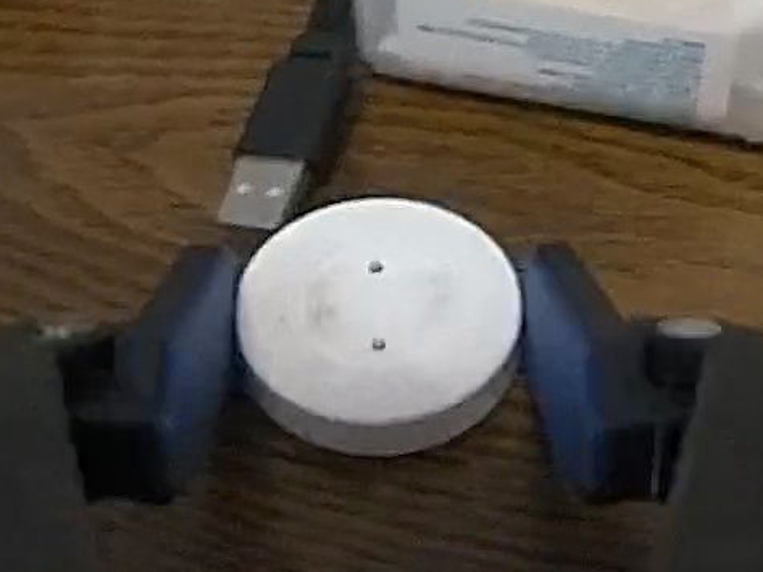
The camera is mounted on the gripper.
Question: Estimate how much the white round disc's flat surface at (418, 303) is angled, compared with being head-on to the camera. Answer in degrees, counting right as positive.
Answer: -3

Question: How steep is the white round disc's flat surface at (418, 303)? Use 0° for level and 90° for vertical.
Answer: 37 deg.

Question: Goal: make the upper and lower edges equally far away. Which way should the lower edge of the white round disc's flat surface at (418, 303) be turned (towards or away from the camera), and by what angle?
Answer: Turn it away from the camera by 2 deg.

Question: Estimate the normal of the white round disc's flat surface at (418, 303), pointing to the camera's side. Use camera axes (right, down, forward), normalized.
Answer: x=-0.07, y=-0.05, z=-1.00

